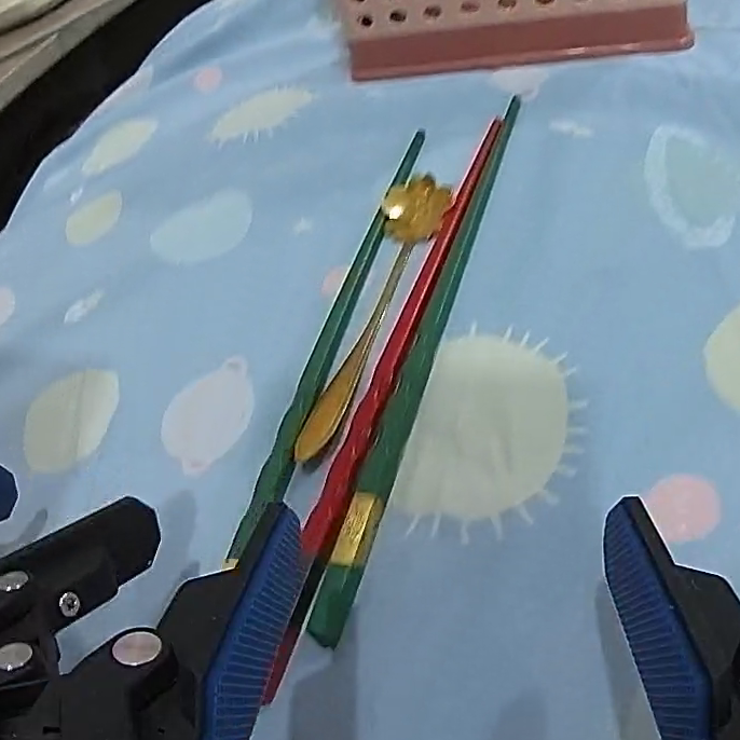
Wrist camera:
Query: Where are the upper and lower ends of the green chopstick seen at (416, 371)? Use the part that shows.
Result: (517, 98) and (319, 644)
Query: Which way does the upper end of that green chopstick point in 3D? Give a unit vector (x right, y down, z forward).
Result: [0.32, -0.78, 0.54]
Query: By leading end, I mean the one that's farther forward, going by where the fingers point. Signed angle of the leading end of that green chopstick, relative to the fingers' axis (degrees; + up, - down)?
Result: 37
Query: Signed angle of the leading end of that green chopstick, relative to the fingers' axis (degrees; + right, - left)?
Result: 18
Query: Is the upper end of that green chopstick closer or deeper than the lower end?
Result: deeper
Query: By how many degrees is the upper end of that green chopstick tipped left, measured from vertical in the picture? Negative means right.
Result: -20
